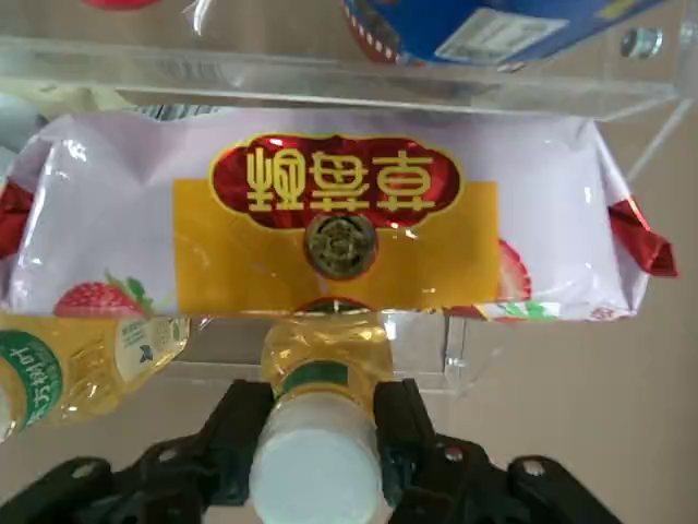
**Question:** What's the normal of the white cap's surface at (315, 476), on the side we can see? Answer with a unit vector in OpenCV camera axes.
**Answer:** x=0.04, y=0.11, z=-0.99

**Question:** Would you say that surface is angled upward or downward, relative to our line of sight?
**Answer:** Down.

